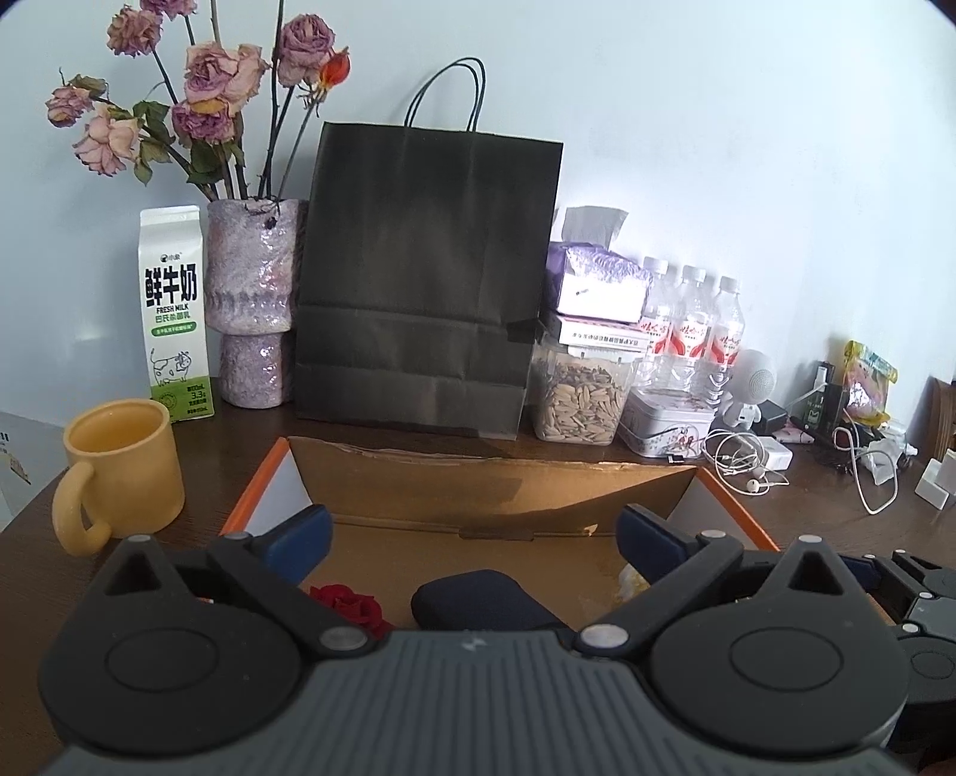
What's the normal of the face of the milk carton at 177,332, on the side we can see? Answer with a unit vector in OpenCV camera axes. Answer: x=0.65, y=0.33, z=-0.68
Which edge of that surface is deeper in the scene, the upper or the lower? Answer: The lower edge.
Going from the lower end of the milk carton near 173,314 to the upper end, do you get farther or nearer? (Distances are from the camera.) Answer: Nearer.
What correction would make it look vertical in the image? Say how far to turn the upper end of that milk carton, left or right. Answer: Turn it right by 3°.
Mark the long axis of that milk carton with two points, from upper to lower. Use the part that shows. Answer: 173,206 and 184,420
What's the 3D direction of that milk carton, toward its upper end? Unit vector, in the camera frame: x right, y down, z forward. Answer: x=0.10, y=-0.94, z=-0.32
